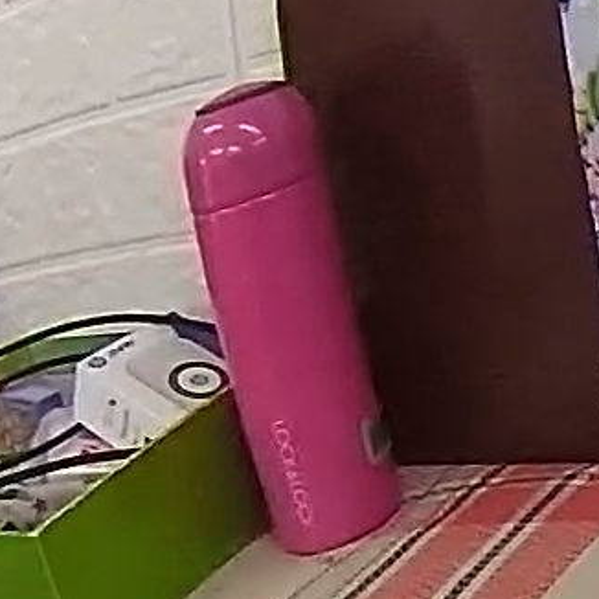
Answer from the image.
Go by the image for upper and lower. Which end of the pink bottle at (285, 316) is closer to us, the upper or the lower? upper
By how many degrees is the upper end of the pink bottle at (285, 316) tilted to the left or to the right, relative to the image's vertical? left by 12°
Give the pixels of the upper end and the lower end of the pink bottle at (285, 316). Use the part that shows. (246, 85) and (343, 544)
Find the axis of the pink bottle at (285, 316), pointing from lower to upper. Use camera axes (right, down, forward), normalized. (-0.26, -0.95, -0.16)
